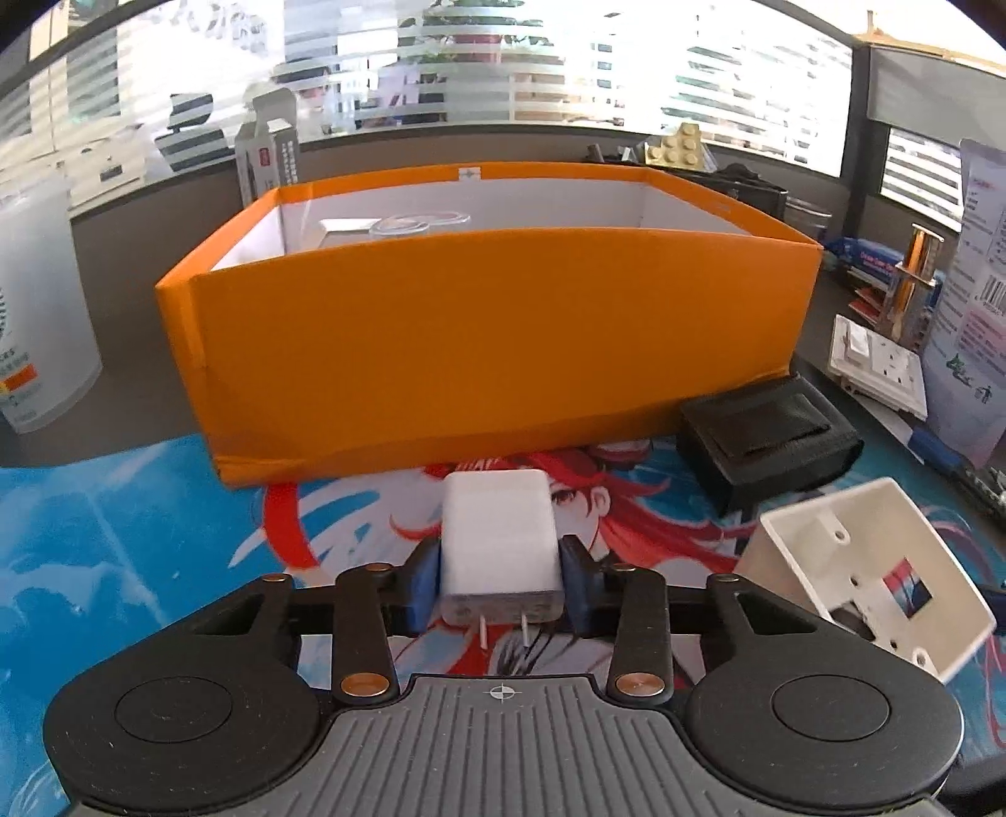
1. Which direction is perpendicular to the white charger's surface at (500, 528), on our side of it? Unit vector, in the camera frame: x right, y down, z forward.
[0.02, -0.87, -0.49]
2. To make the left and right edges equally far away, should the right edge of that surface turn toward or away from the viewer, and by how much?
Turn it toward the viewer by 2°
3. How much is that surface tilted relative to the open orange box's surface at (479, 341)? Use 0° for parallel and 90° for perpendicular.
85°
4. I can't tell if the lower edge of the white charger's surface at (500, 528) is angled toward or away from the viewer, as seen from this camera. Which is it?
Toward the viewer
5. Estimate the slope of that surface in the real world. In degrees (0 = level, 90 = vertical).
8°
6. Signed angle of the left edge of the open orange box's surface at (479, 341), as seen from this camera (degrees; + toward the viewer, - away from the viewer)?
8
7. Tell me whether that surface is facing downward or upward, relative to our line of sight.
Downward
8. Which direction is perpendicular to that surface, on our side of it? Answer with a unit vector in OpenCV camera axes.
[0.17, 0.56, -0.81]
